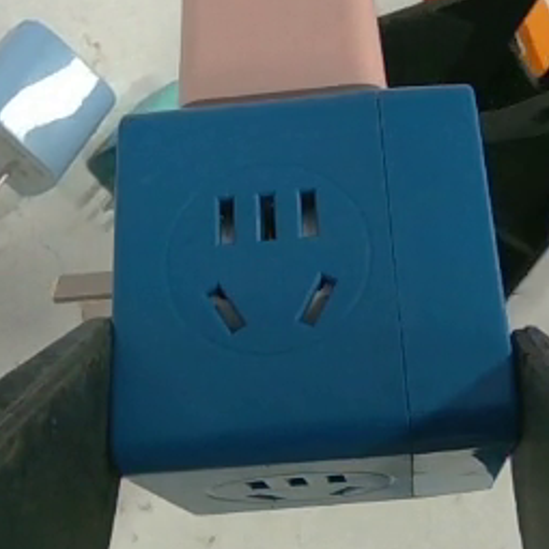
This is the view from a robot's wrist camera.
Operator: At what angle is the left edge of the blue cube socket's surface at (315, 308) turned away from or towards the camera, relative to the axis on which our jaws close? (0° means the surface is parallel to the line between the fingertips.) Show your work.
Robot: Normal (right, down, forward): x=-0.13, y=-0.35, z=-0.93
Line between the fingertips: x=1.00, y=0.01, z=-0.09
Result: 3 deg away
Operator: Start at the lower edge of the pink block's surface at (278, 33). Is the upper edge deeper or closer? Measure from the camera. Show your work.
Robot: Normal (right, down, forward): x=-0.16, y=-0.42, z=-0.89
Result: deeper
